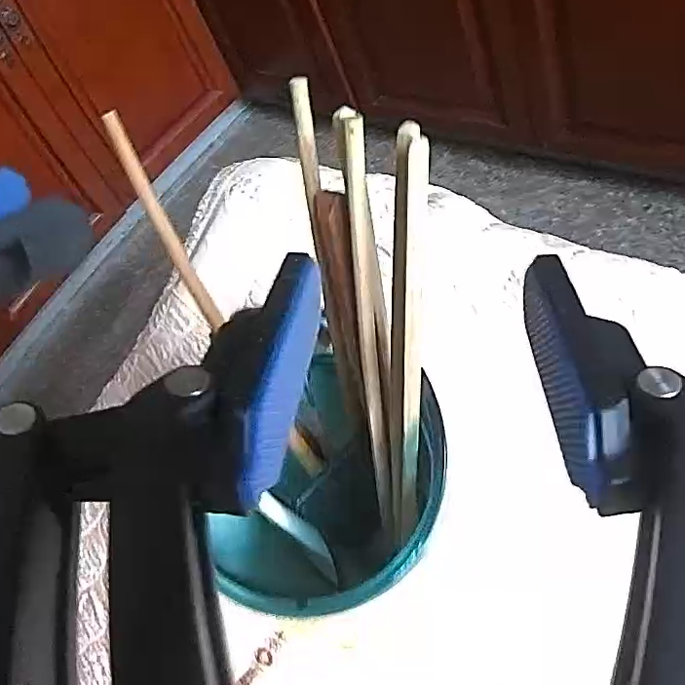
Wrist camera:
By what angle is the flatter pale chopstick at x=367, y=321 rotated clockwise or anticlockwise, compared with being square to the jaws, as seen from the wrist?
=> 2 deg anticlockwise
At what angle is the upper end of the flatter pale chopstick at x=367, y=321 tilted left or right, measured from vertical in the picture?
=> 5 deg left
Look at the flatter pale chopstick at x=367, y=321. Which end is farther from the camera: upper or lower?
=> lower
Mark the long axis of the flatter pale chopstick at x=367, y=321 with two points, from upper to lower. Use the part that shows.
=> x=352, y=107 and x=388, y=533
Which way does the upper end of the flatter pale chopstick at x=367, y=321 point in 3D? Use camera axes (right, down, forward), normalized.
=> x=-0.08, y=-0.78, z=-0.62
